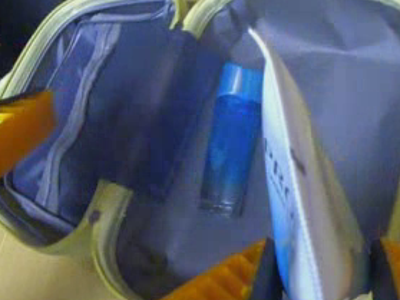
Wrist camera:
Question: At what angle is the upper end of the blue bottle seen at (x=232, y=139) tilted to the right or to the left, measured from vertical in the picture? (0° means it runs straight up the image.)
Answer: 9 deg right.

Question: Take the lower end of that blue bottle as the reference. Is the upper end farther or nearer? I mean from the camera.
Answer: Farther.

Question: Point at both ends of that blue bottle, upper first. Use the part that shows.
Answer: (x=245, y=64) and (x=222, y=214)

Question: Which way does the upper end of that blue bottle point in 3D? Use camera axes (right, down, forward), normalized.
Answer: x=0.16, y=-0.96, z=0.23

